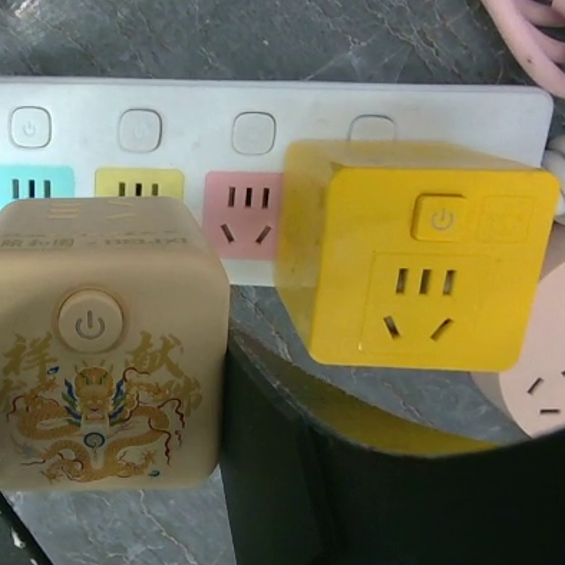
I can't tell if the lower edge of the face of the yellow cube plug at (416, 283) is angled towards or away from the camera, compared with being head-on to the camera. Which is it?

Away

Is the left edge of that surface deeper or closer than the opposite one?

Closer

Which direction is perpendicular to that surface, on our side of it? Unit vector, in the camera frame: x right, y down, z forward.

(0.17, 0.35, -0.92)

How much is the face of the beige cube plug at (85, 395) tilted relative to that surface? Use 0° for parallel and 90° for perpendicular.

7°

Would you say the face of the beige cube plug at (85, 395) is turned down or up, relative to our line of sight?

Down

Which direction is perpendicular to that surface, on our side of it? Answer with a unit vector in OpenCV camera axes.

(0.29, 0.32, -0.90)

